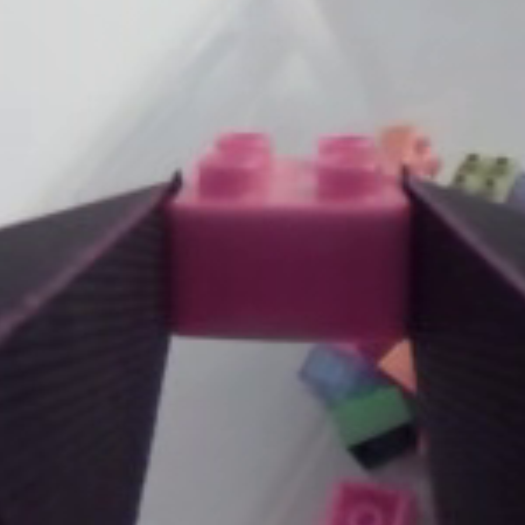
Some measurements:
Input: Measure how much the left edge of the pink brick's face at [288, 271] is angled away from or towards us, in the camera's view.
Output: 3 degrees away
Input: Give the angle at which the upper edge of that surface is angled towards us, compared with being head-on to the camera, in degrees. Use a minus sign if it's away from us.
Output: 22
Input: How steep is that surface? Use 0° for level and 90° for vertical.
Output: 61 degrees
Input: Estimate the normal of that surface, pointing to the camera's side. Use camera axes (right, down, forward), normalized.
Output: [-0.07, 0.37, -0.93]
